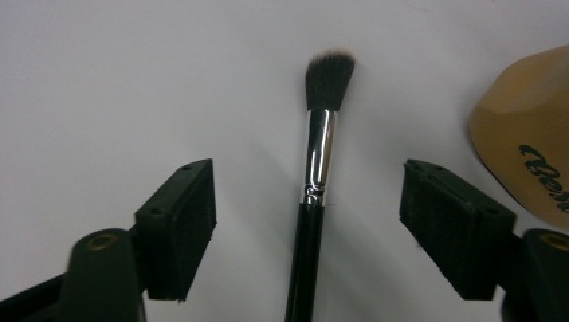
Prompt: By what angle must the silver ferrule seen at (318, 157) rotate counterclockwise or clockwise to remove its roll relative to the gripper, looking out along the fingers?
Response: turn it 7° counterclockwise

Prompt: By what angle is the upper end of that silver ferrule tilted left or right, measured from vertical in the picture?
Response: 6° right

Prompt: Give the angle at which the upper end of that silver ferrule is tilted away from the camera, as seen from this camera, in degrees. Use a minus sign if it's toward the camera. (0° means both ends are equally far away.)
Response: 10

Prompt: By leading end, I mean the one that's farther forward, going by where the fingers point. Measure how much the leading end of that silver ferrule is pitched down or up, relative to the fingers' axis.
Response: 64° up

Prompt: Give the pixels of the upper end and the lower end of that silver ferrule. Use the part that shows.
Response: (322, 109) and (313, 204)

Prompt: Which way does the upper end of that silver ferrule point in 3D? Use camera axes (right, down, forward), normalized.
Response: (0.12, -0.98, 0.14)

